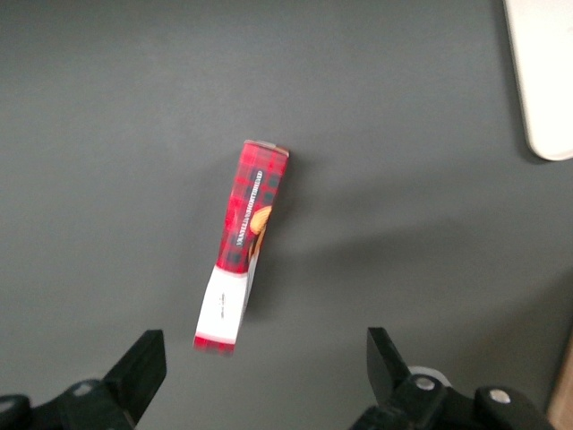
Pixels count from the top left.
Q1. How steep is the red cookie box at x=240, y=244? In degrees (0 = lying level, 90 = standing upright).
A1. 5 deg

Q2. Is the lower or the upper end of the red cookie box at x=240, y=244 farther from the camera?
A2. Lower

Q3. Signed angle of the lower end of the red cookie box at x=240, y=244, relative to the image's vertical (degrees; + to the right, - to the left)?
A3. -15

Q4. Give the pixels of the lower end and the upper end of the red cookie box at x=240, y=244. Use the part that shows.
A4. x=211, y=351 and x=267, y=143

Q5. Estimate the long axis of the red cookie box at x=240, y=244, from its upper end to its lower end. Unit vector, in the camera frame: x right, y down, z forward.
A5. [-0.28, 0.92, 0.28]

